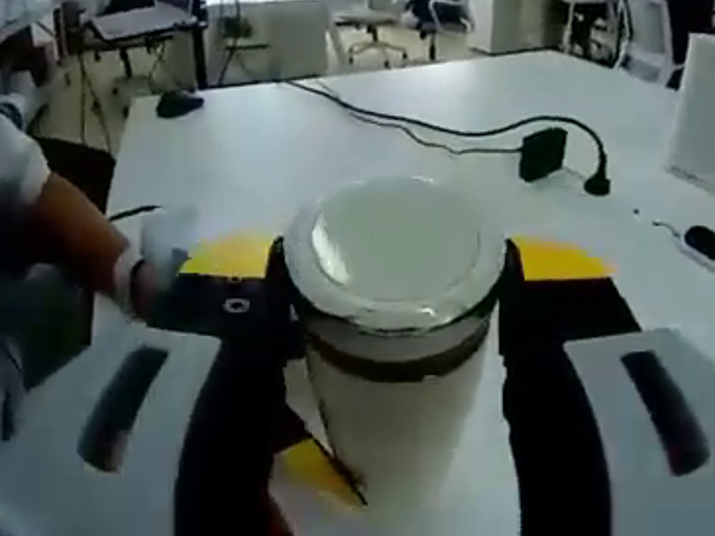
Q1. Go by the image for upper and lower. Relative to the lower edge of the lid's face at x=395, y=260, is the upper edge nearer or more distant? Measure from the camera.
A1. More distant.

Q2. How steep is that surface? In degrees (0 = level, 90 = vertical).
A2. 11°.

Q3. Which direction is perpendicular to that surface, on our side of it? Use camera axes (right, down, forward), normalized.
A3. [-0.05, -0.58, -0.82]

